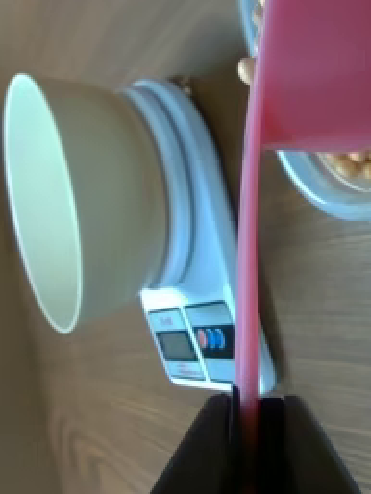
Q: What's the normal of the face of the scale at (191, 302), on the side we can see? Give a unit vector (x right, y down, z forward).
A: (-0.85, 0.31, -0.42)
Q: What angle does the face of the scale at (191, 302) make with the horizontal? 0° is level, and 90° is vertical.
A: 7°.
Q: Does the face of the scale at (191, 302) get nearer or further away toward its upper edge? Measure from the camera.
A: Nearer.
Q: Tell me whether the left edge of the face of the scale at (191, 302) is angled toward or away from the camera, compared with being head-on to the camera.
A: Away from the camera.
